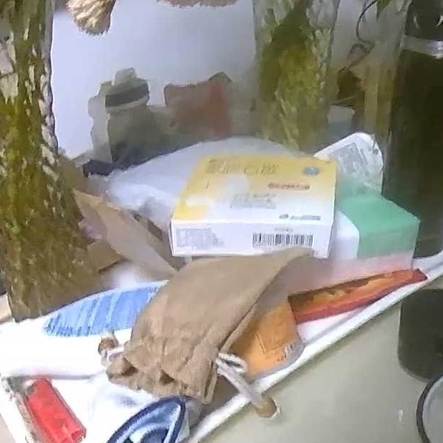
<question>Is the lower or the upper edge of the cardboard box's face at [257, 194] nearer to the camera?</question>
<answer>the lower edge</answer>
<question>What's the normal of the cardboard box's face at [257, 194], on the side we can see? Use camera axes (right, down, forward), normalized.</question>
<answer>x=-0.05, y=-0.84, z=-0.54</answer>
